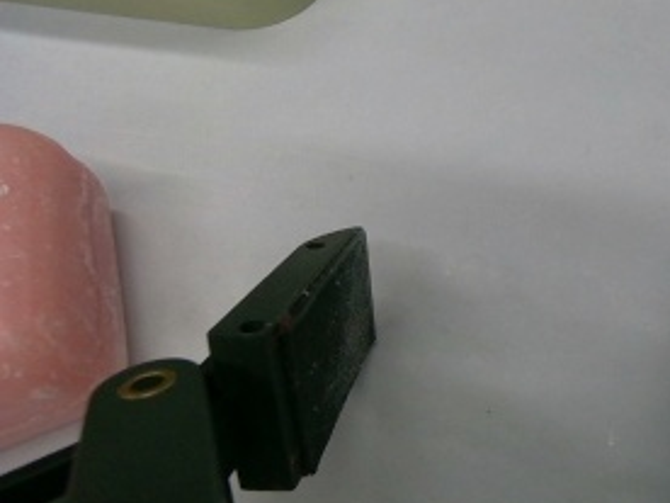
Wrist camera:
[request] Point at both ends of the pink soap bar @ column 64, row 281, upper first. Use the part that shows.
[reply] column 56, row 130 and column 71, row 433
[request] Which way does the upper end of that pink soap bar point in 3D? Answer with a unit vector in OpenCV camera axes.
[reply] [-0.22, -0.87, 0.45]
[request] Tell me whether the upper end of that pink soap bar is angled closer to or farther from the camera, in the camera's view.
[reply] Farther
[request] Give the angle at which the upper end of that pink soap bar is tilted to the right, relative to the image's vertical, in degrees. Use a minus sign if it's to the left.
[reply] -3
